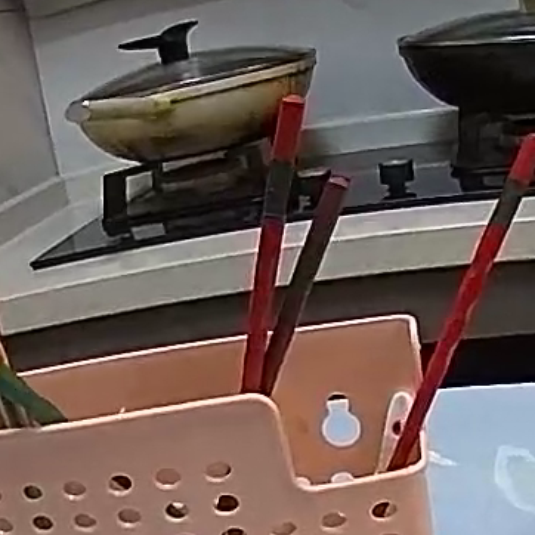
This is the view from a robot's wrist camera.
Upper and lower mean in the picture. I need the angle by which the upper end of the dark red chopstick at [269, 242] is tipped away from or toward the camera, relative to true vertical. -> Toward the camera by 4 degrees
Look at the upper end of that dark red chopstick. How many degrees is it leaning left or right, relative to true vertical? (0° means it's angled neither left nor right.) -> Right by 16 degrees
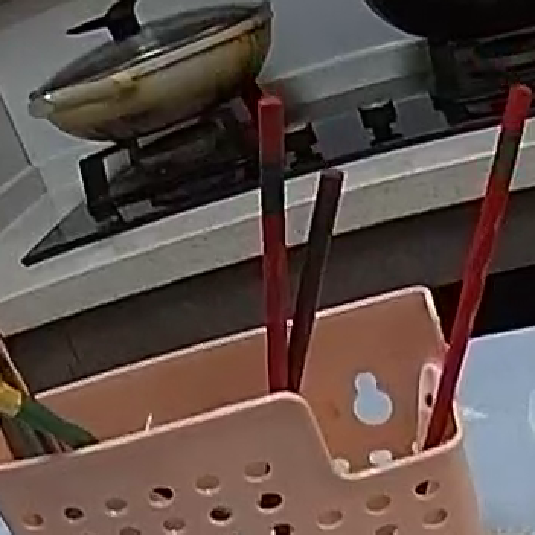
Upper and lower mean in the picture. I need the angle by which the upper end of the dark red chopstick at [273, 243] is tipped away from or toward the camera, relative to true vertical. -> Toward the camera by 4 degrees
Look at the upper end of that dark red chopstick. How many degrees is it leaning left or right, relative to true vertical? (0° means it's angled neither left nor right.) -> Right by 16 degrees
